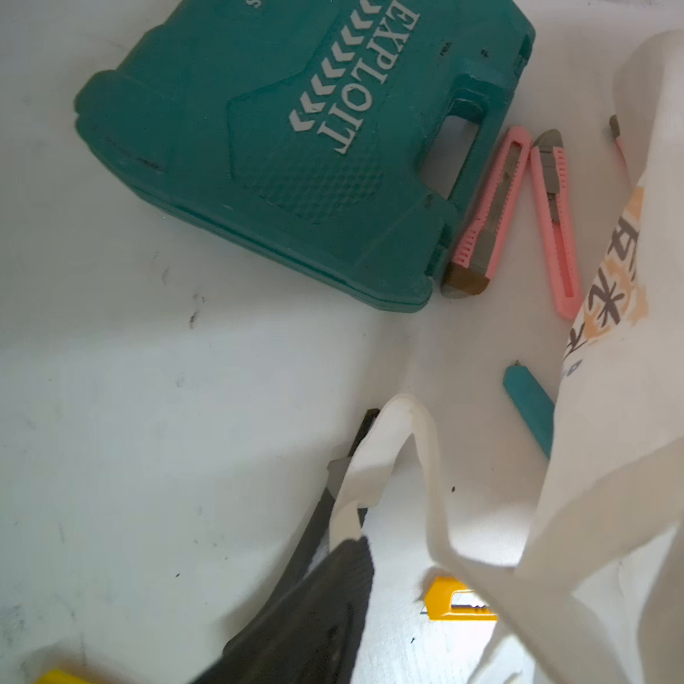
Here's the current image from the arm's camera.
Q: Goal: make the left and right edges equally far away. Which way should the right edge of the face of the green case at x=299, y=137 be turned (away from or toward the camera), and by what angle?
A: Turn it 7 deg away from the camera
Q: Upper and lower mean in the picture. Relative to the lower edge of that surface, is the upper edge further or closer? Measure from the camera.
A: Further
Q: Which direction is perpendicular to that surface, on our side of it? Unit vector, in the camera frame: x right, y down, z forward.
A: [-0.07, -0.15, -0.99]
